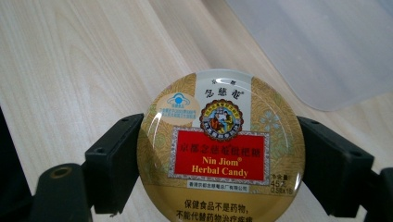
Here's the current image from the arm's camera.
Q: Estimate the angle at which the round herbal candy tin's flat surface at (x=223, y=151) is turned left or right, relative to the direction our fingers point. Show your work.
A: Normal (right, down, forward): x=-0.06, y=-0.18, z=-0.98
Fingers: x=-0.01, y=-0.30, z=0.96
Result: 4° left
